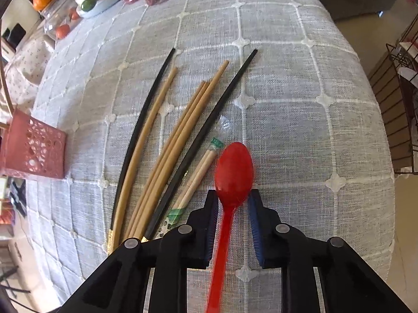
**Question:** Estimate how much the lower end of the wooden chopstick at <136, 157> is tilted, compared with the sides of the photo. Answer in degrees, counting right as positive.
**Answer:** -19

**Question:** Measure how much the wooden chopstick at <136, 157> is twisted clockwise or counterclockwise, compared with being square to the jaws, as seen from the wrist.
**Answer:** Clockwise by 20°.

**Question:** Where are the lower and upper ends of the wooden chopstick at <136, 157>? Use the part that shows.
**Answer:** <113, 252> and <176, 67>

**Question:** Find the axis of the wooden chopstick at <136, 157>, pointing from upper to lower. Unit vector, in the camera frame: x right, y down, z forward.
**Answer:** [-0.33, 0.94, -0.10]

